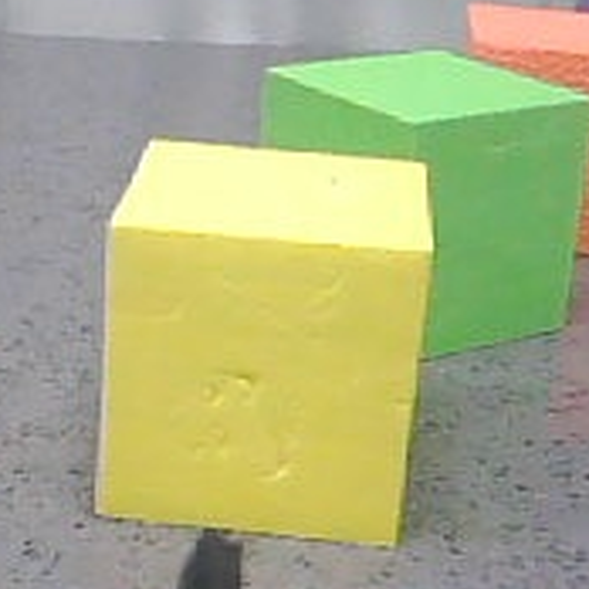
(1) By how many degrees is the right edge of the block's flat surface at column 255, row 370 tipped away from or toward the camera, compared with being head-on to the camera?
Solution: Toward the camera by 4°
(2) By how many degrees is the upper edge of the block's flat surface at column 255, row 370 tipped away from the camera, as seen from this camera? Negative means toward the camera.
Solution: -23
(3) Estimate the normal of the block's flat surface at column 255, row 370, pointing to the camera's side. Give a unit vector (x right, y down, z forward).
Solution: (-0.04, 0.35, -0.93)
